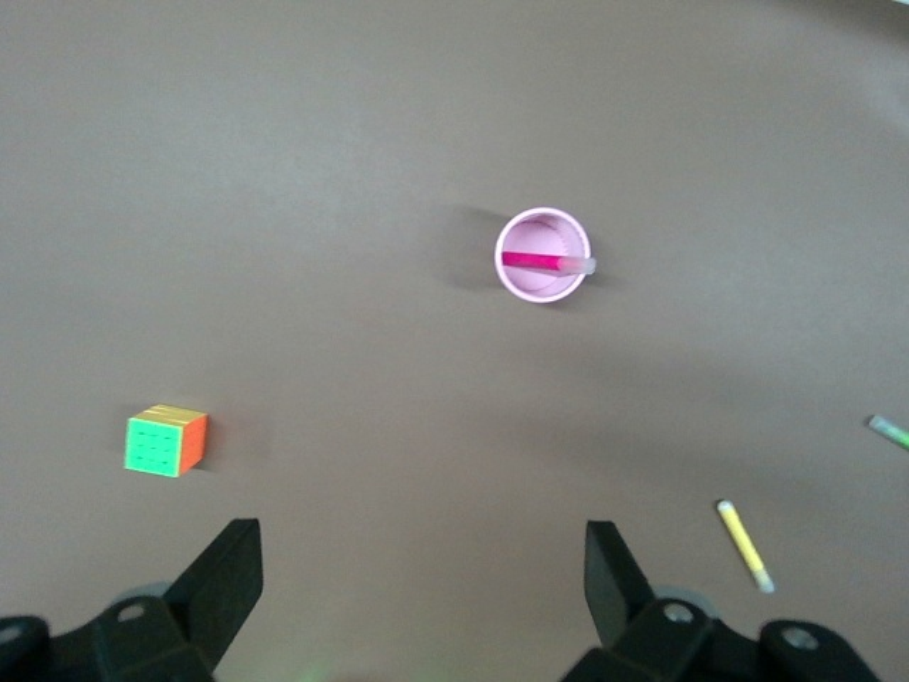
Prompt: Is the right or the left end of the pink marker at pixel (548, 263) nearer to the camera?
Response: the right end

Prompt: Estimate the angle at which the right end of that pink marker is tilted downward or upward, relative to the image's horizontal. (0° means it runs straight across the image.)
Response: downward by 6°

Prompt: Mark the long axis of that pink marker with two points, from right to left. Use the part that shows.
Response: (595, 268) and (501, 258)

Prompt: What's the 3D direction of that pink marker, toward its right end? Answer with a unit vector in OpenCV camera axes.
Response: x=0.63, y=0.19, z=-0.76

